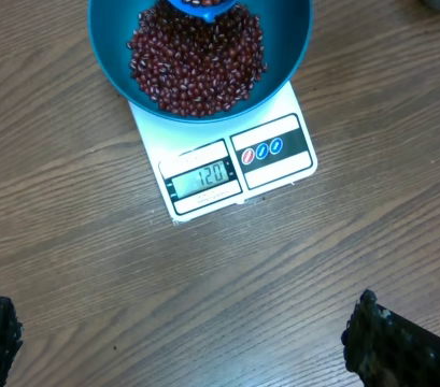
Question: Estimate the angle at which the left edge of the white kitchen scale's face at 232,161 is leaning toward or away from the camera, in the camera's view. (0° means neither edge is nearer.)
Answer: 7° toward the camera

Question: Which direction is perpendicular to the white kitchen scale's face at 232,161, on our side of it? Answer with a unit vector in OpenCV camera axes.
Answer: (0.09, 0.06, -0.99)

